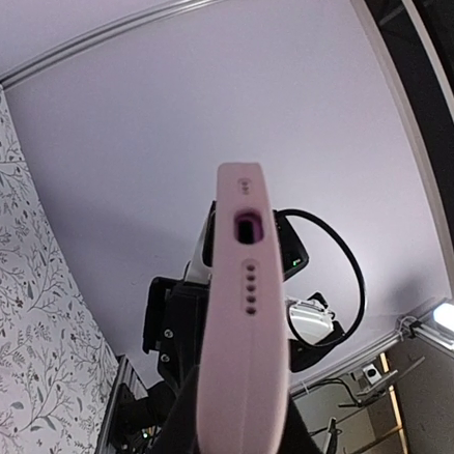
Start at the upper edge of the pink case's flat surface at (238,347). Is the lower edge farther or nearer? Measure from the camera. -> nearer
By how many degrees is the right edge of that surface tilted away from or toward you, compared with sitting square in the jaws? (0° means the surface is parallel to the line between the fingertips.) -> 0°
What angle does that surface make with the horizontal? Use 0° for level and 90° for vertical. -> 80°
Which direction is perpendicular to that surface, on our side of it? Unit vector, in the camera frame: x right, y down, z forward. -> x=-0.02, y=-0.63, z=-0.78
